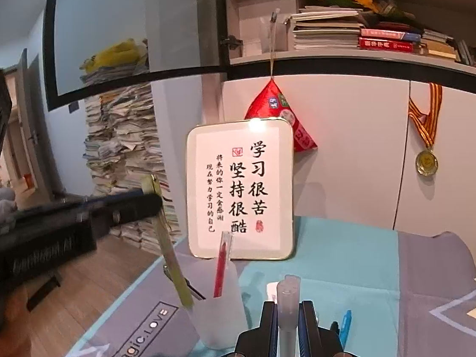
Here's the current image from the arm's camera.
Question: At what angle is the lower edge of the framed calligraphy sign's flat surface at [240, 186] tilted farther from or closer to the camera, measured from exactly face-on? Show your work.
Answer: Normal (right, down, forward): x=-0.26, y=-0.07, z=-0.96
Result: closer to the camera by 3°

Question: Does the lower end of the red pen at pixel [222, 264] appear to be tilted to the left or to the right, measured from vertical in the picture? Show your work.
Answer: Ends: lower [217, 298]; upper [227, 231]
Result: to the left

